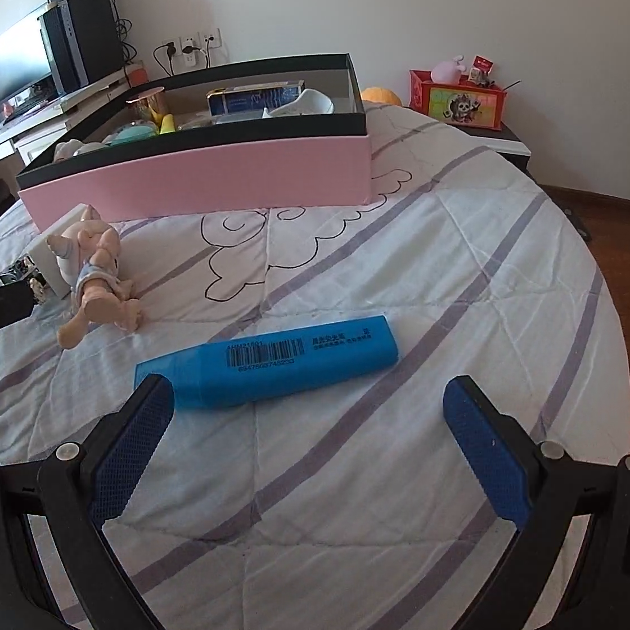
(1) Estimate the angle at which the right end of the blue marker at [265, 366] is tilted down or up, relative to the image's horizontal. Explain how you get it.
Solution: Ends: right [395, 338]; left [134, 387]
Result: 11 degrees up
